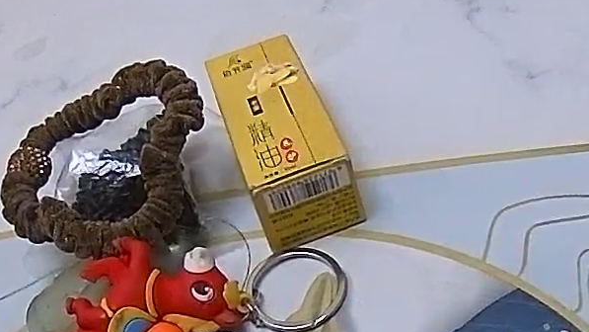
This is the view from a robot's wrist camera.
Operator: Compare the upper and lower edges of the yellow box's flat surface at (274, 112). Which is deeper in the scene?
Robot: the upper edge
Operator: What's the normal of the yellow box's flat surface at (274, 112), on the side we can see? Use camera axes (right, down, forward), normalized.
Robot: x=-0.22, y=-0.69, z=-0.69
